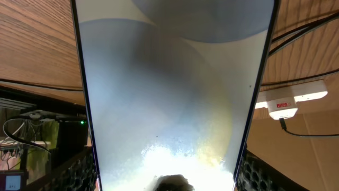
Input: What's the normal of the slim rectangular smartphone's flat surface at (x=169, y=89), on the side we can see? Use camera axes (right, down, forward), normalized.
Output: (-0.05, 0.35, -0.93)
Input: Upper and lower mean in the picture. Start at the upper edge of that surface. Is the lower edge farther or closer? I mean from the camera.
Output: Farther
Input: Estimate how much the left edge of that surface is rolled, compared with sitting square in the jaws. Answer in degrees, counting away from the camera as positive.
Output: 3
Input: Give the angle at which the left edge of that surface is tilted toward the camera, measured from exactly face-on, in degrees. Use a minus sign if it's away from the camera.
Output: -3
